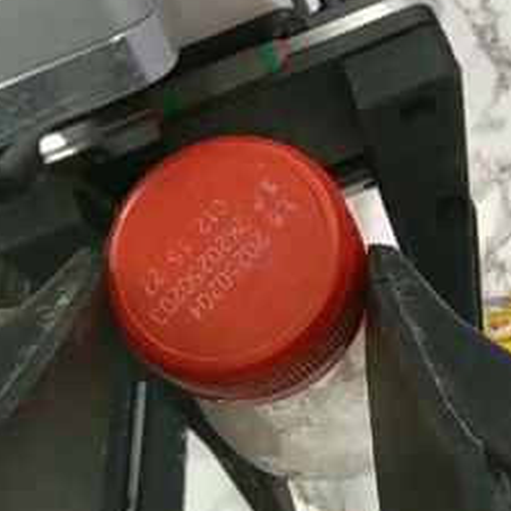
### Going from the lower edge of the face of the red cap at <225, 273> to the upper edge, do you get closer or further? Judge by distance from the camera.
Further

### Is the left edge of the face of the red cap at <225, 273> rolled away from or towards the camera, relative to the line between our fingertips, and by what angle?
11° away

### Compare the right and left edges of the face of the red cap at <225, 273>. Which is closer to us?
Right

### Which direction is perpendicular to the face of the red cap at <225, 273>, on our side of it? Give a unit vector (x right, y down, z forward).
(-0.22, -0.30, -0.93)

